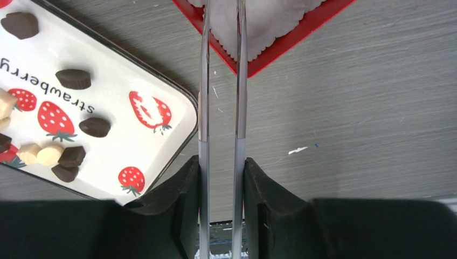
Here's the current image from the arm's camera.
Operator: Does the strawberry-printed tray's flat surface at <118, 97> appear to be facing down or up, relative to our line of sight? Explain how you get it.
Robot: Normal (right, down, forward): [0.00, 0.58, -0.82]
Result: Down
